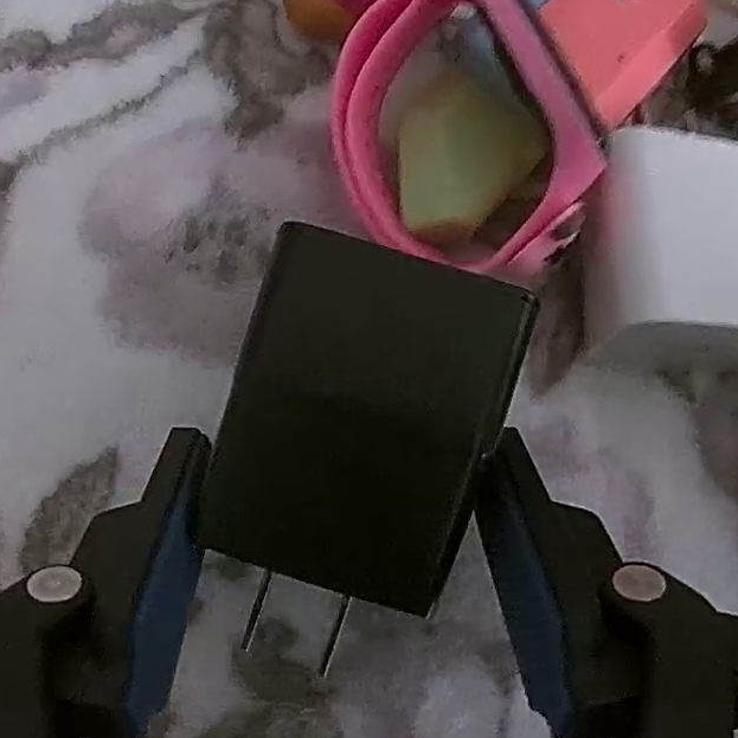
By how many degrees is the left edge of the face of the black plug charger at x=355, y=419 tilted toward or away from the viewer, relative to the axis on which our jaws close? away by 4°
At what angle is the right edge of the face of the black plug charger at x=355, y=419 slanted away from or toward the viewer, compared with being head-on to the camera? toward by 1°
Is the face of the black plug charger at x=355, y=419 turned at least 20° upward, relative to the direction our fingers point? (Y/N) Y
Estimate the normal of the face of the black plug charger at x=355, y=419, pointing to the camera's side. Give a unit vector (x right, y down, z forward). [-0.01, -0.10, -1.00]
